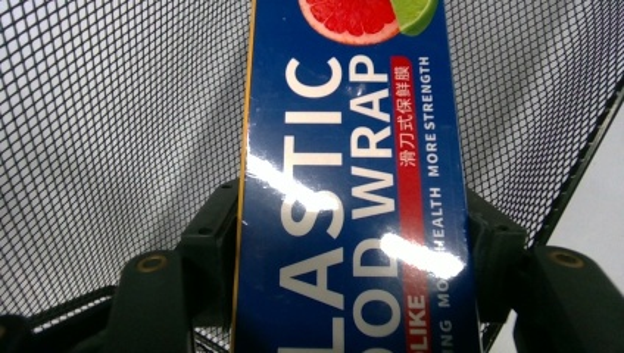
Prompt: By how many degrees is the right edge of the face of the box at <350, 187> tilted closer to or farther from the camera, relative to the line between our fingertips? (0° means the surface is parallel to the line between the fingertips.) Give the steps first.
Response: Normal (right, down, forward): x=-0.03, y=-0.21, z=-0.98
Line between the fingertips: x=1.00, y=0.01, z=0.01
Result: Closer by 2°

